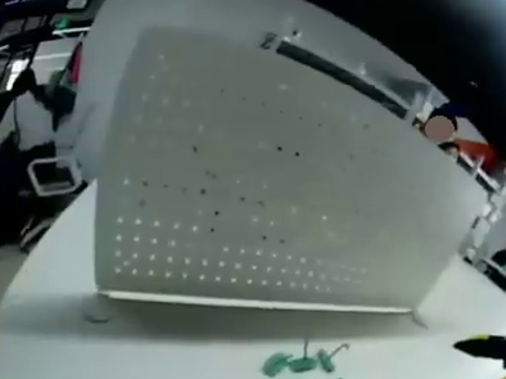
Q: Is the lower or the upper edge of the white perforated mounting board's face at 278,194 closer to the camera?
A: Upper.
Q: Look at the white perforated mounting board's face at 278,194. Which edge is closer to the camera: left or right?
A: Left.
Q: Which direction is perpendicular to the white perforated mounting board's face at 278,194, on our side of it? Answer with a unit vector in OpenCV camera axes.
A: x=0.21, y=0.31, z=-0.93
